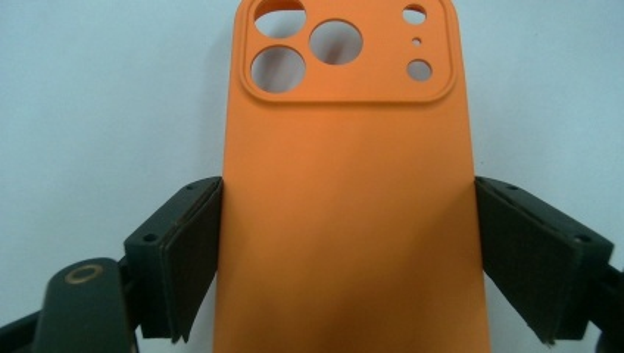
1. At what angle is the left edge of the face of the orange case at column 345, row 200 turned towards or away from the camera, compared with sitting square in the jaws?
0°
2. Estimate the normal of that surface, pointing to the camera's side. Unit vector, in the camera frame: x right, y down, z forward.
[-0.01, -0.21, -0.98]
